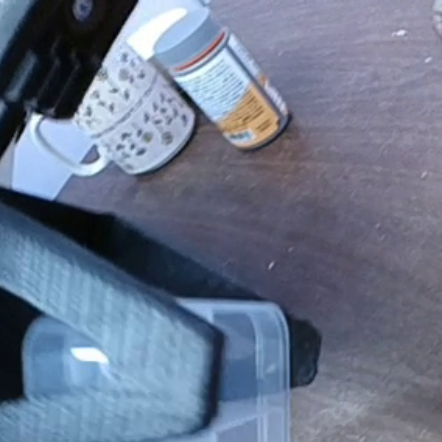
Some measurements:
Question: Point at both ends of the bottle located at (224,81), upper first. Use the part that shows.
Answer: (174,23) and (271,140)

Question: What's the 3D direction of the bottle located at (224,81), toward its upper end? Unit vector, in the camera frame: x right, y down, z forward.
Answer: [-0.57, -0.60, -0.56]

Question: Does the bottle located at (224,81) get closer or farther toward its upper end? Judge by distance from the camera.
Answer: Closer.

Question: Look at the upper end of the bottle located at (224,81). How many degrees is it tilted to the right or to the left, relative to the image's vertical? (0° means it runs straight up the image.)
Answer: Left by 40 degrees.

